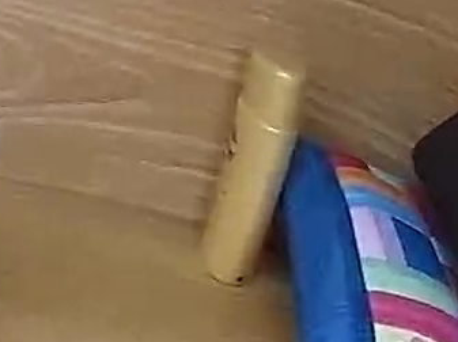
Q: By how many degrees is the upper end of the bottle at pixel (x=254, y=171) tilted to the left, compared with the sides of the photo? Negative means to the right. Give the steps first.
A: Ends: upper (x=282, y=60); lower (x=220, y=281)
Result: -16
